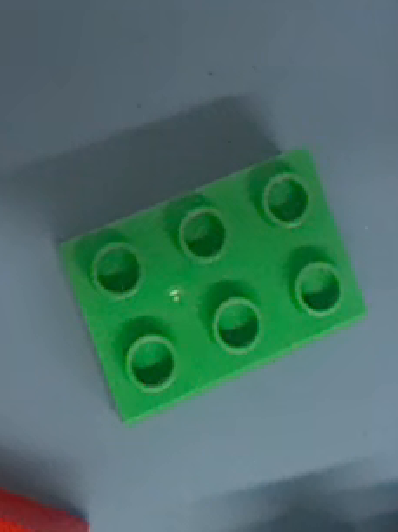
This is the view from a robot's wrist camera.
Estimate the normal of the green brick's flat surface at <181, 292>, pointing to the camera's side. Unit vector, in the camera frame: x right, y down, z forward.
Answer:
[0.12, 0.00, -0.99]
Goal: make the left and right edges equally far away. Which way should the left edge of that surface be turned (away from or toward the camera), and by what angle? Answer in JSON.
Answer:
{"turn": "away", "degrees": 6}
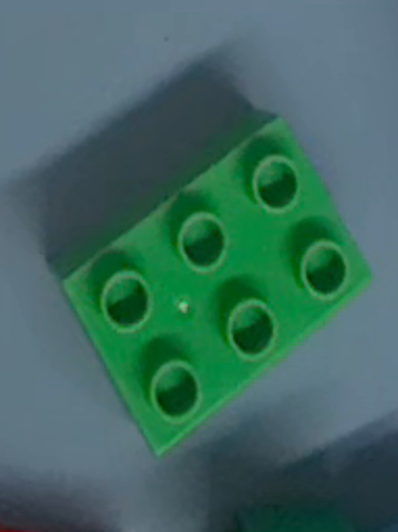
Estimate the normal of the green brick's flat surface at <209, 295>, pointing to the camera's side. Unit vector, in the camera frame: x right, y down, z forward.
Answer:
[0.24, 0.17, -0.96]
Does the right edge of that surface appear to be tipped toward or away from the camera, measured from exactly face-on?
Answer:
away
